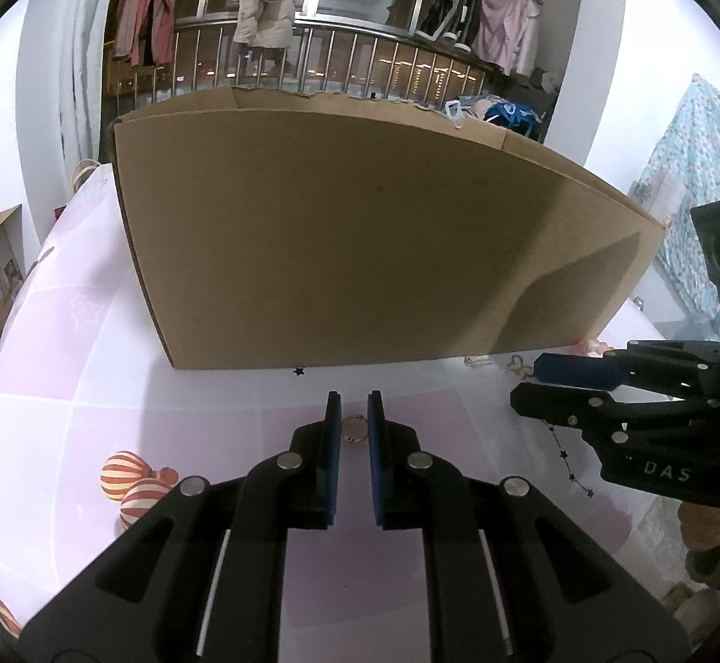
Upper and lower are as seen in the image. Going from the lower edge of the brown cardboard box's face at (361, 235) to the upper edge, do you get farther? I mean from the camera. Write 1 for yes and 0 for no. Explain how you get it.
Normal (right, down, forward): (0.18, 0.75, -0.63)
Result: 0

